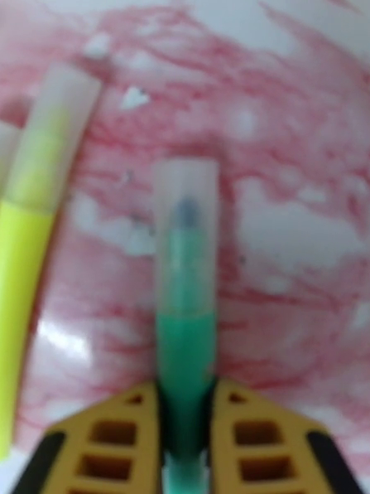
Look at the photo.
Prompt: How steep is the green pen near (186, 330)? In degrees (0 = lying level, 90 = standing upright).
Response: 4 degrees

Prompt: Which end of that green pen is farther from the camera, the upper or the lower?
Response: Lower

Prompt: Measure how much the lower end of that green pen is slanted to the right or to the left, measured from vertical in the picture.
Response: 0 degrees

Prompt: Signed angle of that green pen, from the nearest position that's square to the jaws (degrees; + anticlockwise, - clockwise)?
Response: -1

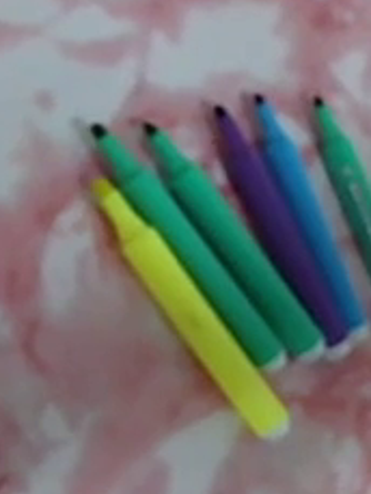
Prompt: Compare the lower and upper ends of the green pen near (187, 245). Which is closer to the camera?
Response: Upper

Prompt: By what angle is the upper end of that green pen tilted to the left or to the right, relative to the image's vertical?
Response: Left by 37 degrees

